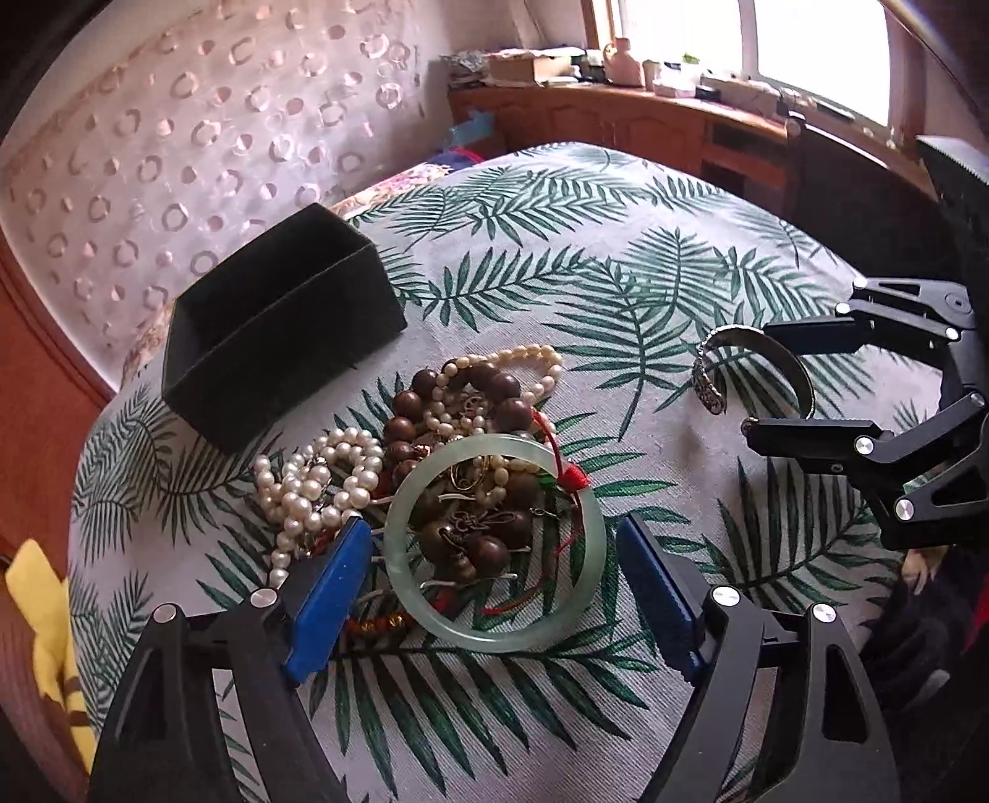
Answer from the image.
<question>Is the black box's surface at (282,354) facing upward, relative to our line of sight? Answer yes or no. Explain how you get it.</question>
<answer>Normal (right, down, forward): (0.60, 0.59, -0.53)
Result: No</answer>
